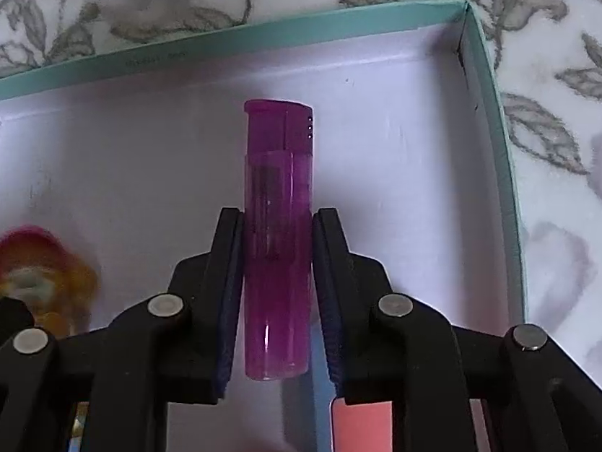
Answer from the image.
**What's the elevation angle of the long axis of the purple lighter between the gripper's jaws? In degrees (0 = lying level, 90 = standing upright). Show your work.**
Ends: lower <275, 380>; upper <282, 100>
Axis, upper to lower (right, down, forward): x=-0.01, y=1.00, z=-0.04
Up: x=-0.19, y=-0.06, z=-0.98
Result: 1 degree.

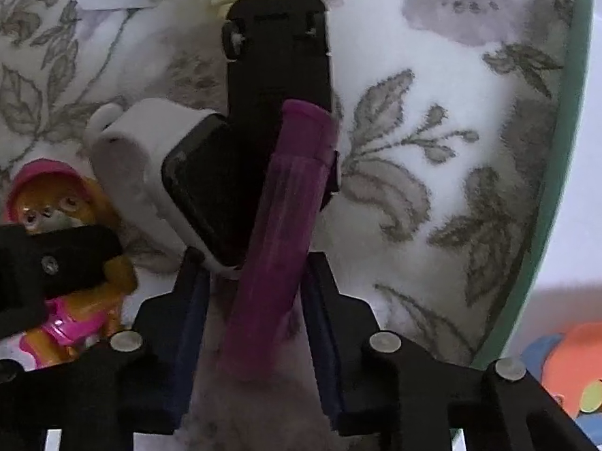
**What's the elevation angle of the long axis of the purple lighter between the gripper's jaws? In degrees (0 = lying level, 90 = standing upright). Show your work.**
Ends: lower <241, 379>; upper <315, 104>
Axis, upper to lower (right, down, forward): x=-0.25, y=0.96, z=0.08
Up: x=-0.11, y=-0.20, z=-0.97
Result: 14 degrees.

